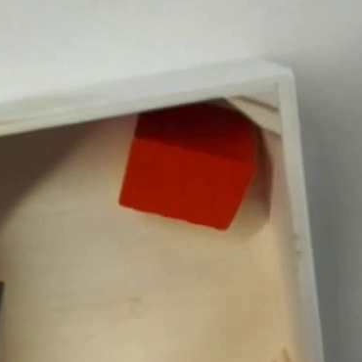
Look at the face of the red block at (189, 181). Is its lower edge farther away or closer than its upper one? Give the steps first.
Normal (right, down, forward): x=-0.10, y=0.59, z=-0.80
Result: Farther away.
